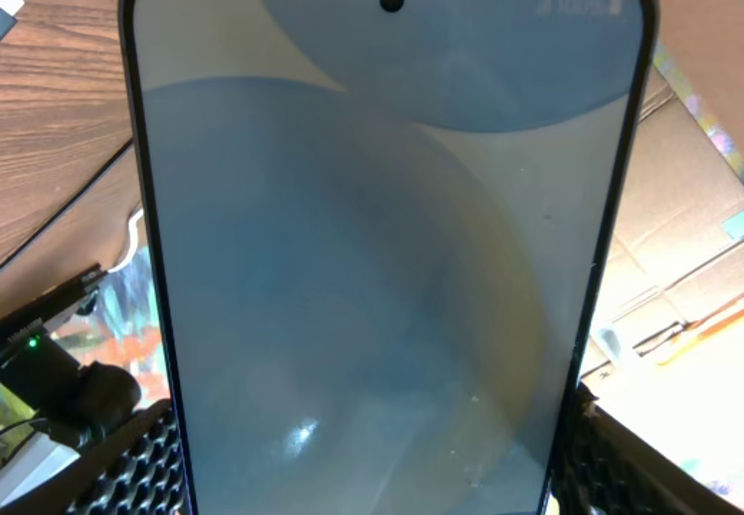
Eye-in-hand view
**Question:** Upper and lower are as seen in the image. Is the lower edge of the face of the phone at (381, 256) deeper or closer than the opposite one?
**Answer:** deeper

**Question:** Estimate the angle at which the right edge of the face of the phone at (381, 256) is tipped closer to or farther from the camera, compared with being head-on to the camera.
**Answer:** farther by 3 deg

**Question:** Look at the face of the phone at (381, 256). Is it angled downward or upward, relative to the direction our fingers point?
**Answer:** up

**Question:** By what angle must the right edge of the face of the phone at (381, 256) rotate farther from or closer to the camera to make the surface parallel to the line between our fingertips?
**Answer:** turn it farther from the camera by 1 deg

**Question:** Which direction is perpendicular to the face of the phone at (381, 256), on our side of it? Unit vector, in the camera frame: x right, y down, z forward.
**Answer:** x=0.03, y=0.28, z=-0.96

